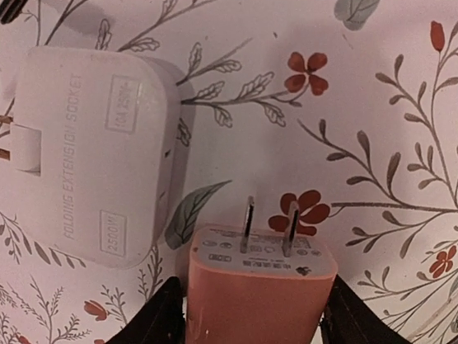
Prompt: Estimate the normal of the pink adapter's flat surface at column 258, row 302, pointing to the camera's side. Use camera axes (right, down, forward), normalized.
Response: [-0.04, 0.24, -0.97]

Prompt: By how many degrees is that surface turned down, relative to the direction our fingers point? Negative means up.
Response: -17

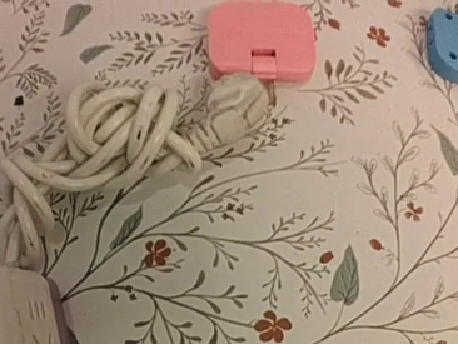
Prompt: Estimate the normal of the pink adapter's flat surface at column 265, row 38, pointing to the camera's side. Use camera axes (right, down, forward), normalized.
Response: [0.01, -0.32, -0.95]

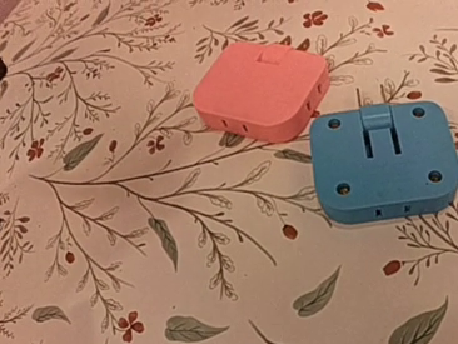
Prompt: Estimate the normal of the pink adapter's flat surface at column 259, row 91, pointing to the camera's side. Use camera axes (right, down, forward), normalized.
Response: [-0.34, -0.50, -0.79]

